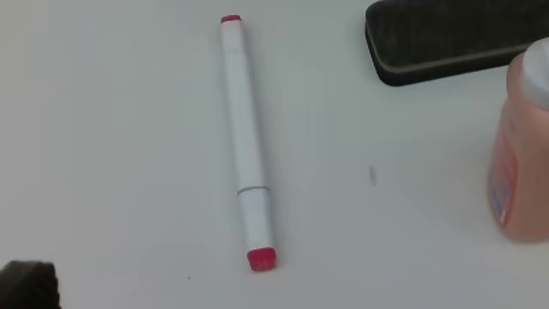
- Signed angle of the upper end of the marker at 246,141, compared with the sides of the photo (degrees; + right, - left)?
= -7
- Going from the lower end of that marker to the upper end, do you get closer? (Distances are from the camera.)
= no
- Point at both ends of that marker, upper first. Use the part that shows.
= 229,15 and 262,271
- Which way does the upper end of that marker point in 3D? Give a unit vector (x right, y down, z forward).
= (-0.13, -0.82, 0.55)
